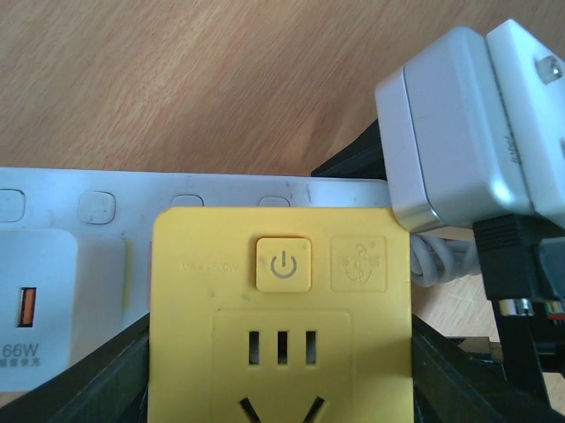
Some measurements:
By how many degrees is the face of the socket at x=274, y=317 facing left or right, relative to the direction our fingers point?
right by 4 deg
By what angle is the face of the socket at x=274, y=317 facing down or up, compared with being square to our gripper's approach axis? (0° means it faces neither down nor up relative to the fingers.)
up by 33 deg
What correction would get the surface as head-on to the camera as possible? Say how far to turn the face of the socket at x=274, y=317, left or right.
turn it left by 2 deg
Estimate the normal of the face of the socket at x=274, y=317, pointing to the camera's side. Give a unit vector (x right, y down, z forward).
(0.06, -0.11, -0.99)
